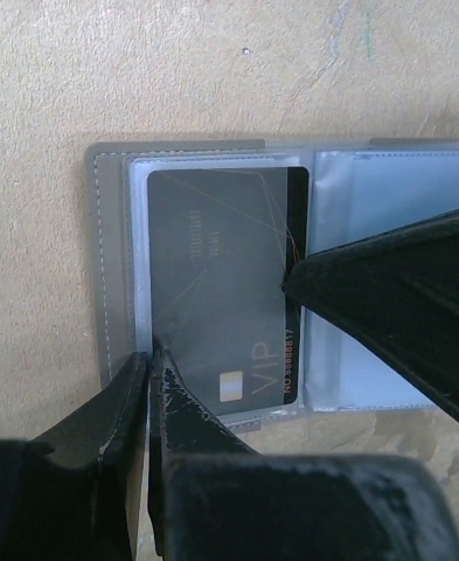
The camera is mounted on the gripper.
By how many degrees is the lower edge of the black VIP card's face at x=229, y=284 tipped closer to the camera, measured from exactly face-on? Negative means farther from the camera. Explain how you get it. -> Normal (right, down, forward): [0.34, 0.18, -0.93]
Result: -11
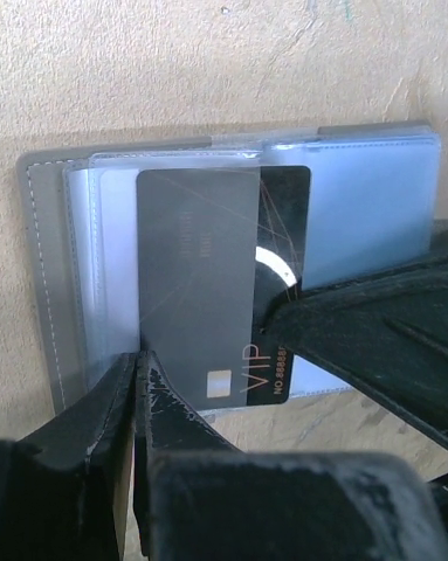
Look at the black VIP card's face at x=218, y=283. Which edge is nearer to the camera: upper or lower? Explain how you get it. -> Normal (right, down, forward): [0.38, 0.31, -0.88]
Result: Upper.
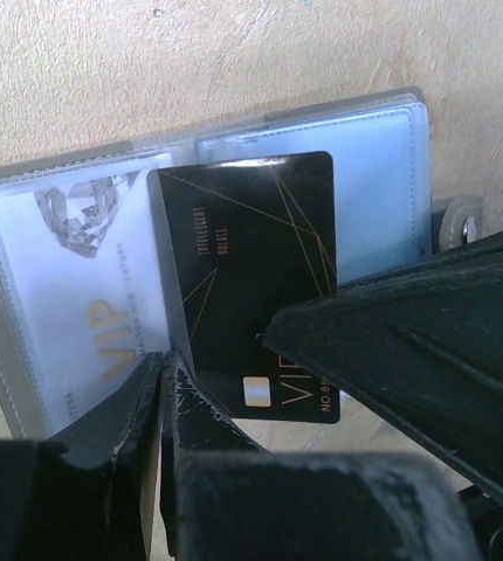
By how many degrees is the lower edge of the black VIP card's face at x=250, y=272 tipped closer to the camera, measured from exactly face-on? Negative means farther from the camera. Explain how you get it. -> Normal (right, down, forward): [-0.08, 0.28, -0.96]
Result: -16
